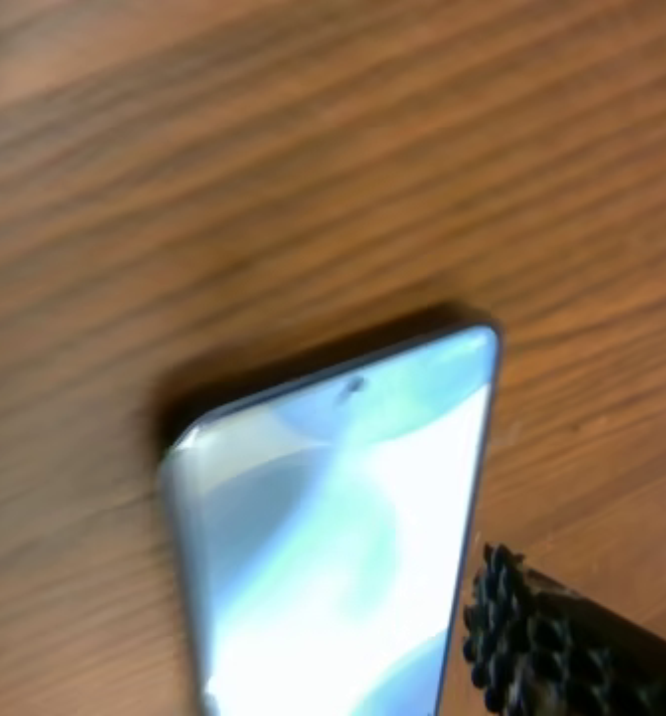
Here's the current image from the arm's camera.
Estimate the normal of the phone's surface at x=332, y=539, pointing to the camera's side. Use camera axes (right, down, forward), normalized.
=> (0.55, 0.43, -0.71)
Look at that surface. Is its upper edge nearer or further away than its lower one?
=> nearer
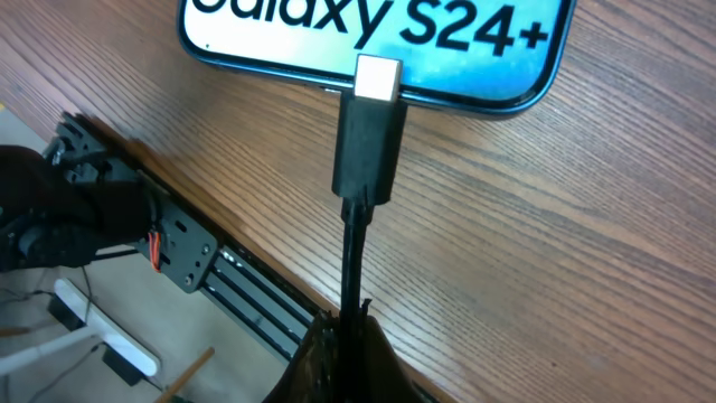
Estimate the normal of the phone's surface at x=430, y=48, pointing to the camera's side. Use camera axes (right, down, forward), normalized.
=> (-0.22, 0.05, -0.97)
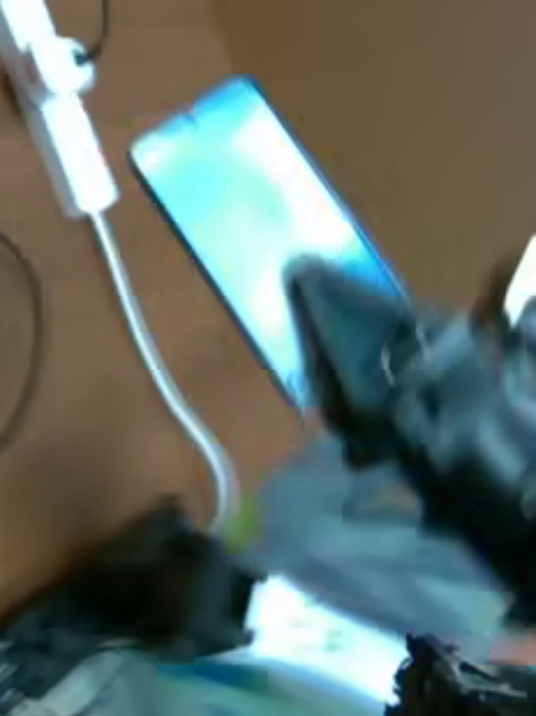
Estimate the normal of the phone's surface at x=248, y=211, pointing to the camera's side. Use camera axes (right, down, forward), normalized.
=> (0.22, -0.18, -0.96)
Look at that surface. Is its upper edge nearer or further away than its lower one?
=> further away
